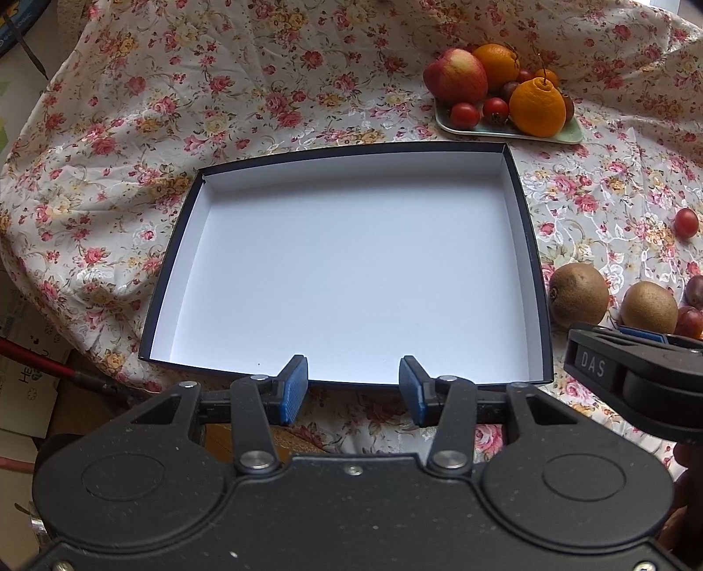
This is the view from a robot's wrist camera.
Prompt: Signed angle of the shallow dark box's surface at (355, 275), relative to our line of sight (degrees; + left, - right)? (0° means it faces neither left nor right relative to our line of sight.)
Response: 12

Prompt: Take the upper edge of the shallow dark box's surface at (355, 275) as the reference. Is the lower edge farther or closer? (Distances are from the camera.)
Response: Closer

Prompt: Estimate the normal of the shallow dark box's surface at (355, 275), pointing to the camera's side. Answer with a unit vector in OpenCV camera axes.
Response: (-0.19, -0.40, -0.90)

